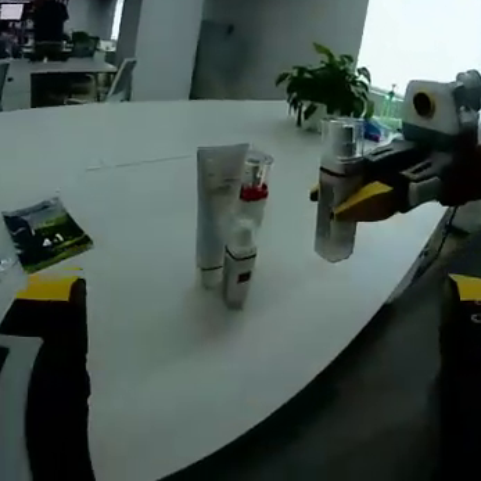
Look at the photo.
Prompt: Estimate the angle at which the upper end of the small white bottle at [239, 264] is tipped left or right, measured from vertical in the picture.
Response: 9 degrees right

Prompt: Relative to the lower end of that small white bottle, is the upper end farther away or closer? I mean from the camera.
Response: closer

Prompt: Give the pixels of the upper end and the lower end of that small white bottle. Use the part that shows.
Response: [246, 219] and [232, 308]

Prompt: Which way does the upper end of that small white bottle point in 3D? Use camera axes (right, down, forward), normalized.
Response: [0.13, -0.83, -0.54]

